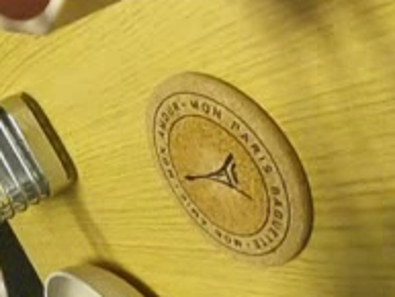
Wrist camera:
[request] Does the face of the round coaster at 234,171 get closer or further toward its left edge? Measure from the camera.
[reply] Further
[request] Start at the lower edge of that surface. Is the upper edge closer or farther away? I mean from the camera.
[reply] Closer
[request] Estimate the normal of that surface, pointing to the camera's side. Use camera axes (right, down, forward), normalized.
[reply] (-0.73, 0.43, -0.53)
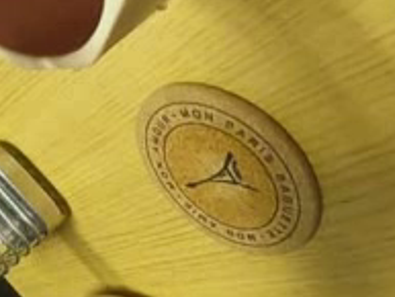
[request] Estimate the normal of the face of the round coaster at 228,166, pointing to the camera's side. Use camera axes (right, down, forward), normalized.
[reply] (-0.58, 0.56, -0.59)
